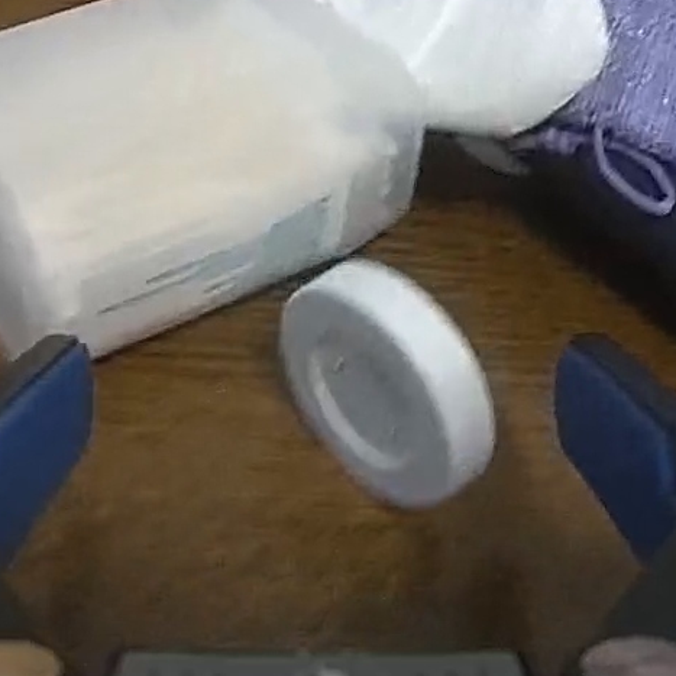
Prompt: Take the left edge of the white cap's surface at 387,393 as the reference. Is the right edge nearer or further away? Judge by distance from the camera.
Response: nearer

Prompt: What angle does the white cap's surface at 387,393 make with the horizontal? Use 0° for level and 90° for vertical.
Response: 90 deg

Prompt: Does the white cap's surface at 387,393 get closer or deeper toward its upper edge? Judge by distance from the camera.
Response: closer

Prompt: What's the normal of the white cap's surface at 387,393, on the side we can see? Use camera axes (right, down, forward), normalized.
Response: [-0.68, 0.47, -0.55]

